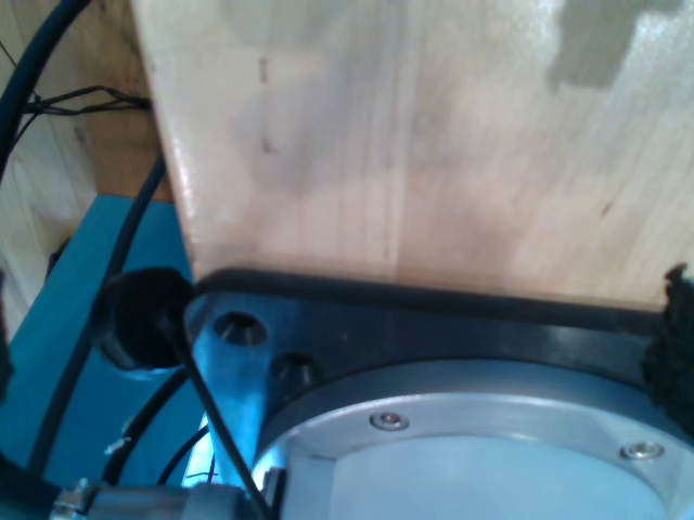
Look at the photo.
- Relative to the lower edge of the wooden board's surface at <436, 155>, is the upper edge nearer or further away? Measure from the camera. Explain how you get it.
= Normal (right, down, forward): [-0.12, 0.71, -0.70]
Result: nearer
